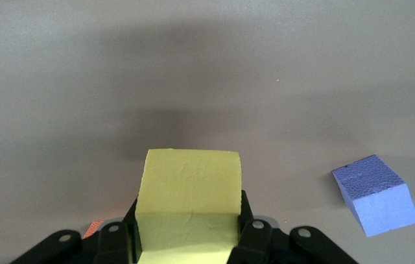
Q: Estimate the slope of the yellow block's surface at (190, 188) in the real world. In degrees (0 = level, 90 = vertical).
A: 67 degrees
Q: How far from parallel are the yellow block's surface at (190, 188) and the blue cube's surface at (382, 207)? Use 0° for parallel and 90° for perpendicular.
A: 66 degrees
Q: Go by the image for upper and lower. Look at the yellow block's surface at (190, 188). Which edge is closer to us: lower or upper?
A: lower
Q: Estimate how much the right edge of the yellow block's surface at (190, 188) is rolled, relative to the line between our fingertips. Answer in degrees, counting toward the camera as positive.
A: -1
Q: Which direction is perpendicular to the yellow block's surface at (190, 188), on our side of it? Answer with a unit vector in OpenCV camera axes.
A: [0.01, -0.66, -0.75]
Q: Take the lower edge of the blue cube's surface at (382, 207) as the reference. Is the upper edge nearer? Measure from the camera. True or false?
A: true
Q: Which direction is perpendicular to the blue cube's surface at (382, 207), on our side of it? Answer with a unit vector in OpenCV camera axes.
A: [-0.08, 0.42, -0.91]
